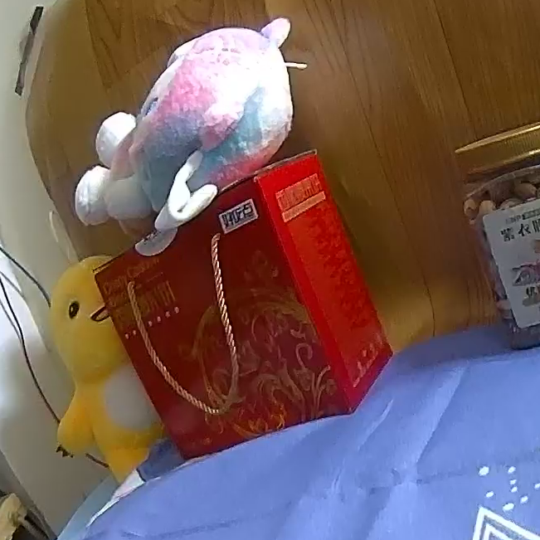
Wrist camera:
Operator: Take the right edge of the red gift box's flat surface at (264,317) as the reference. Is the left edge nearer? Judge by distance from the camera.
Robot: No.
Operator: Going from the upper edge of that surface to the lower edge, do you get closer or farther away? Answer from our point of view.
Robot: Farther away.
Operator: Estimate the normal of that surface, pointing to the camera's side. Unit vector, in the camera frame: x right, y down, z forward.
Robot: [-0.45, 0.31, -0.84]
